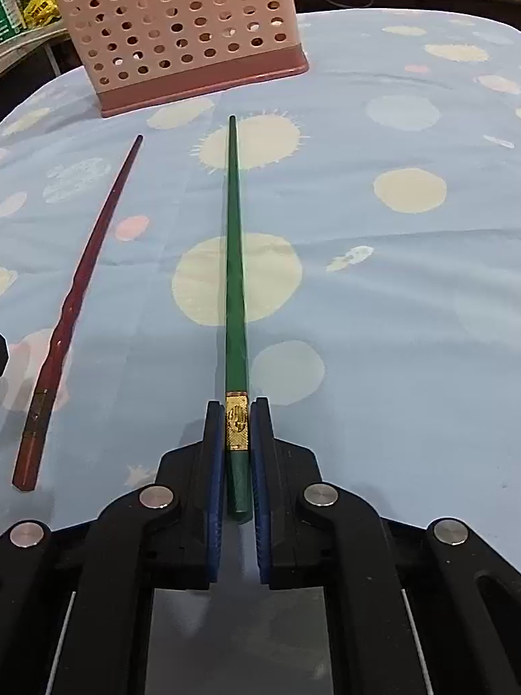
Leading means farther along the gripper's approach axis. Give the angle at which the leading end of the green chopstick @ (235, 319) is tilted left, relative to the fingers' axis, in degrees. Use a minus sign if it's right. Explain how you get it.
Ends: upper (232, 116); lower (239, 522)
Axis, lower to upper (right, down, forward): [-0.05, -0.81, 0.59]
Fingers: [-0.05, -0.34, 0.94]
Result: 1
